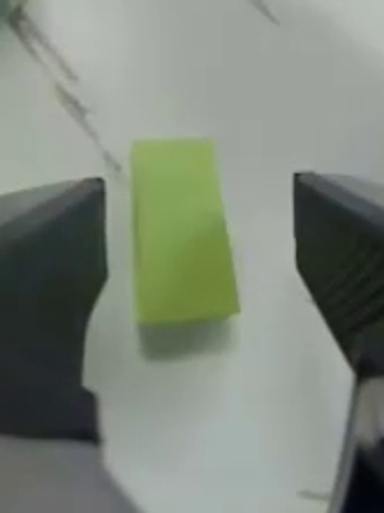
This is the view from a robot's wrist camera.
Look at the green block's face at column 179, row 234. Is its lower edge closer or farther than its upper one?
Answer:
Closer.
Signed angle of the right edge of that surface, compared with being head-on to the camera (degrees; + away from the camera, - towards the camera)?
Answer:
6
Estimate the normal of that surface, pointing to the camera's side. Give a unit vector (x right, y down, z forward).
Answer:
[0.14, -0.10, -0.99]
